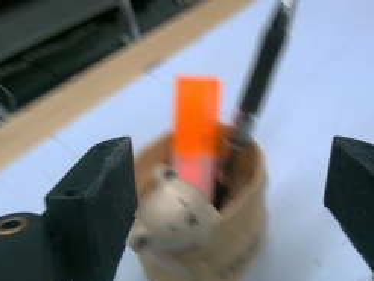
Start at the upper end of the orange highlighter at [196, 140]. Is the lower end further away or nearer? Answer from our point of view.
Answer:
further away
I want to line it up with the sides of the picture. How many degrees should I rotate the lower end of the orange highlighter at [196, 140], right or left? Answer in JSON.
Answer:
{"turn": "none", "degrees": 0}
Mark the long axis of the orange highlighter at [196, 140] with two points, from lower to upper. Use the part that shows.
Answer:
[196, 201] and [195, 76]
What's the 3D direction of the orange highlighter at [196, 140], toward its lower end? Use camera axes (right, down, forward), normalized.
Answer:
[0.01, 0.99, 0.14]
